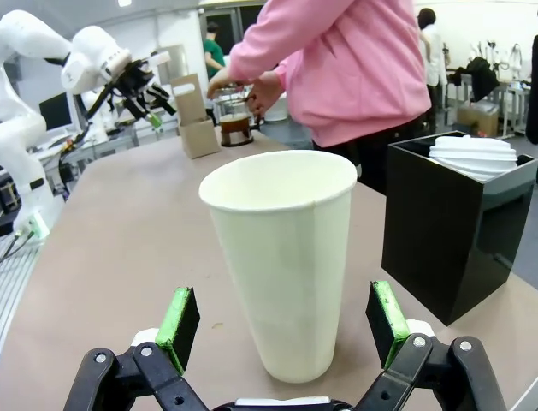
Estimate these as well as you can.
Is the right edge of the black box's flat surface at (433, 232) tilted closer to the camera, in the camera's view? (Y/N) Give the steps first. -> Normal (right, down, forward): x=-0.93, y=0.26, z=-0.26
Result: Y
